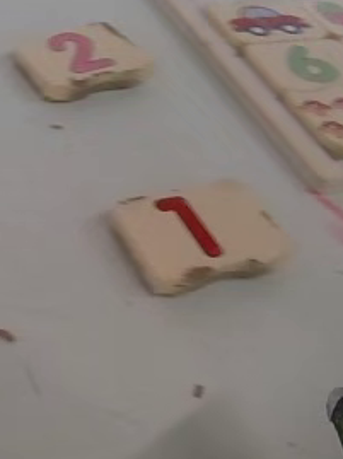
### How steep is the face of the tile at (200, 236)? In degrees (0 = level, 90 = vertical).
2 degrees

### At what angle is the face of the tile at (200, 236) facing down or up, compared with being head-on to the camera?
50 degrees up

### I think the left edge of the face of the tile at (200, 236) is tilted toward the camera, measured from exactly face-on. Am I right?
yes

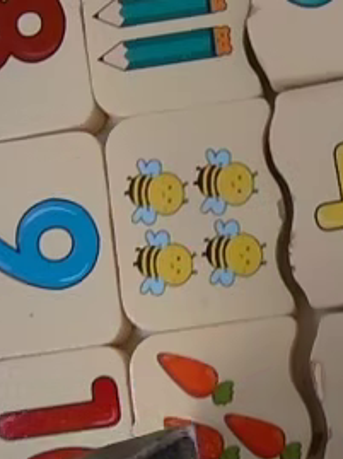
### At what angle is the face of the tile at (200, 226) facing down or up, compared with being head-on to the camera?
14 degrees up

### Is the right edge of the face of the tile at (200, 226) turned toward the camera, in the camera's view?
yes

